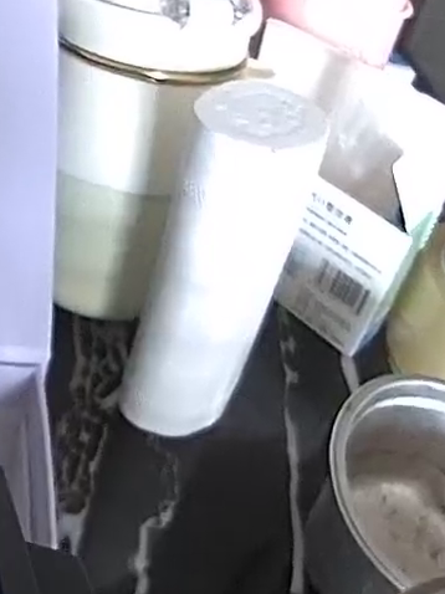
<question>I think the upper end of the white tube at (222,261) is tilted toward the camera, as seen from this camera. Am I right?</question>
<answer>yes</answer>
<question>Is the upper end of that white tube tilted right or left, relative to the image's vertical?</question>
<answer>right</answer>
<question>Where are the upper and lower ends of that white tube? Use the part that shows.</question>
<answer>(270,83) and (162,437)</answer>
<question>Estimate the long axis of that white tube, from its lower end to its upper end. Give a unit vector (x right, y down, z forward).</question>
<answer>x=0.26, y=-0.75, z=-0.61</answer>
